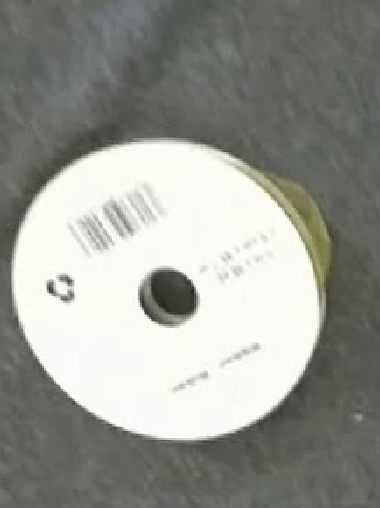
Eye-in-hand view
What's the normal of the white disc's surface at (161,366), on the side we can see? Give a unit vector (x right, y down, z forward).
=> (-0.19, 0.18, -0.97)
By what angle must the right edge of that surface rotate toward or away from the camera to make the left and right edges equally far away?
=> Turn it 12° away from the camera
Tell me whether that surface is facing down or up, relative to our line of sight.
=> Down
